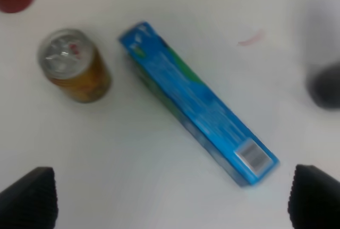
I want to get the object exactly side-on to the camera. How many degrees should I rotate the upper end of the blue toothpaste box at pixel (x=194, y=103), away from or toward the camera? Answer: Turn it toward the camera by 11°.
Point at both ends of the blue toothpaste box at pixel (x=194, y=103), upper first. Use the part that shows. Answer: (x=127, y=29) and (x=262, y=179)
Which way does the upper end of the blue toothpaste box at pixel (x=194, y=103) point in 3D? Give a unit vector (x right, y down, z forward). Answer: (-0.64, -0.74, 0.19)
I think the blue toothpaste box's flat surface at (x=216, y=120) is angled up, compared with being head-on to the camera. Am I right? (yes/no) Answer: Yes.
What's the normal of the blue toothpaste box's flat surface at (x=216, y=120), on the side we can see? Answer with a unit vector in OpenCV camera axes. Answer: (0.00, -0.27, -0.96)
